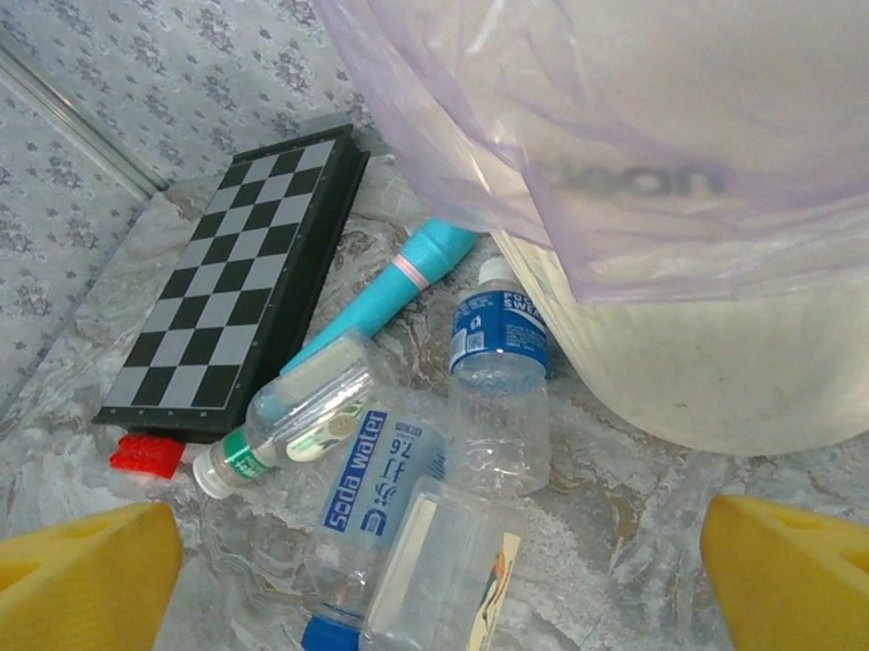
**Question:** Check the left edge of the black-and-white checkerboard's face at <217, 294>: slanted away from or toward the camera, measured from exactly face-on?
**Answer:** away from the camera

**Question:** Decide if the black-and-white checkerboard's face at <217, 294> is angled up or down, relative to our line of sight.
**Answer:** up

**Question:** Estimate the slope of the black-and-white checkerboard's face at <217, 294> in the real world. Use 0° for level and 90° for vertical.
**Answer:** 0°

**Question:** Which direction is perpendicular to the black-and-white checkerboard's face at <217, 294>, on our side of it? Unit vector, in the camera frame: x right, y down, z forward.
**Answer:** (-0.40, -0.52, -0.75)

